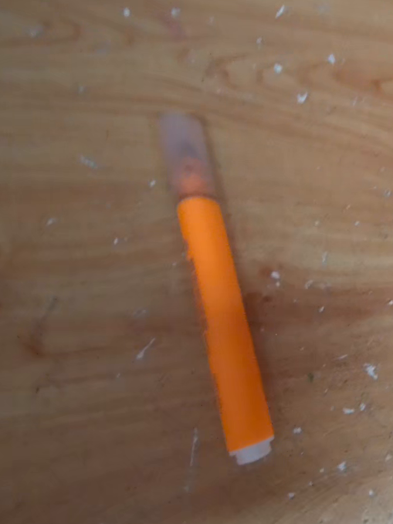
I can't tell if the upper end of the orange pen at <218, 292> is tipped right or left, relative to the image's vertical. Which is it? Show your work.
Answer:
Ends: upper <176, 112>; lower <258, 459>
Result: left
